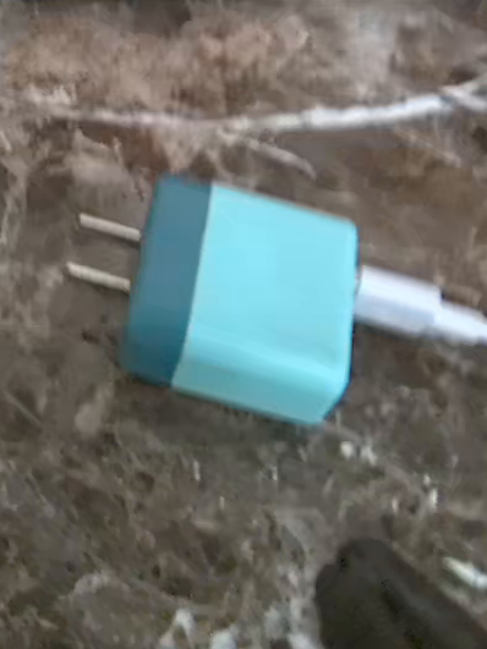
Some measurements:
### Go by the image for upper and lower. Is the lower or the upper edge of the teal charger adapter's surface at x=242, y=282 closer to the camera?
the lower edge

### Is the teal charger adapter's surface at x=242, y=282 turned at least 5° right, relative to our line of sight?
yes

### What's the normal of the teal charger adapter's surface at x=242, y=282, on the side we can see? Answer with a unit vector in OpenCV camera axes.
x=0.23, y=-0.39, z=-0.89

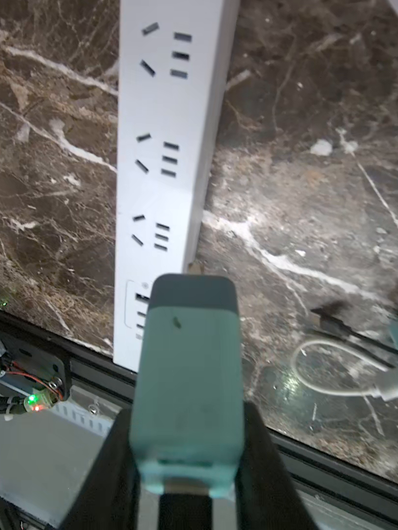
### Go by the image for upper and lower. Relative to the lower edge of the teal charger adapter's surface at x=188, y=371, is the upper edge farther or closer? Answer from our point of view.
farther

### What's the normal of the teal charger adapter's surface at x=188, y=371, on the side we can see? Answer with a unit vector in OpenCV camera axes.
x=0.03, y=-0.63, z=-0.78

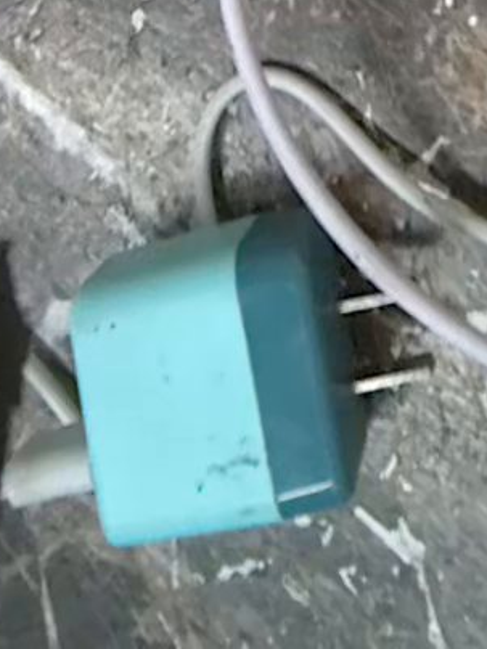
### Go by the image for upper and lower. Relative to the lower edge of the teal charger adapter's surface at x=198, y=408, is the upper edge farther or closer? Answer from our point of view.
closer

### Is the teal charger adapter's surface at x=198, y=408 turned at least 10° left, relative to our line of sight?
yes

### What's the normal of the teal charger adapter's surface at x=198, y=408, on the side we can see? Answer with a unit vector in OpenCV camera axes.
x=-0.27, y=0.36, z=-0.89

